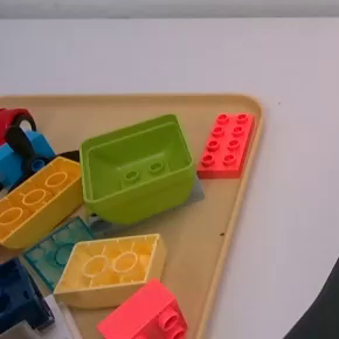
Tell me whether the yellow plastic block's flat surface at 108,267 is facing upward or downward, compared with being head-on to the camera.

up

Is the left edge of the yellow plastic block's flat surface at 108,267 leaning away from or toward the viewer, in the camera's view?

away

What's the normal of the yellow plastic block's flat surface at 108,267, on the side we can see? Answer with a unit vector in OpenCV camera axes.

[-0.23, -0.64, -0.73]

